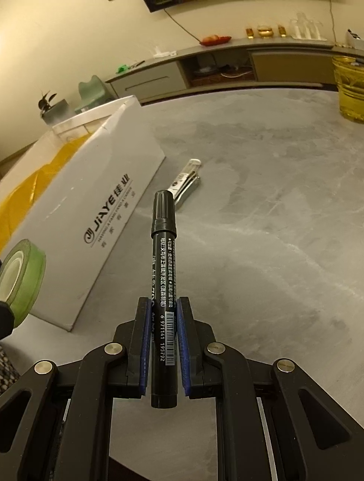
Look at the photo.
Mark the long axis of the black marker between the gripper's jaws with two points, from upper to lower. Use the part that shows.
(162,190) and (164,408)
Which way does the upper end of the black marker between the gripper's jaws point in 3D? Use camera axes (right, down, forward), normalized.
(-0.05, -0.87, 0.49)
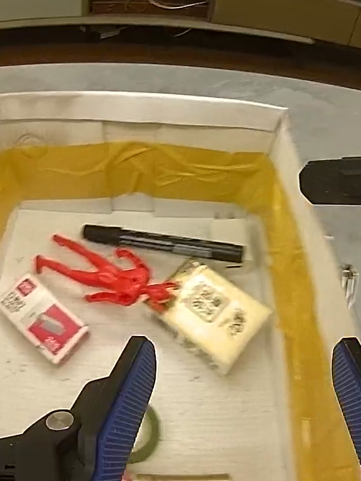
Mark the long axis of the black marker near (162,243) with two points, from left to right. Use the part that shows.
(81,231) and (244,255)
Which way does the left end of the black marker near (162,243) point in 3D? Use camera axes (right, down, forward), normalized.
(-0.96, -0.14, 0.24)
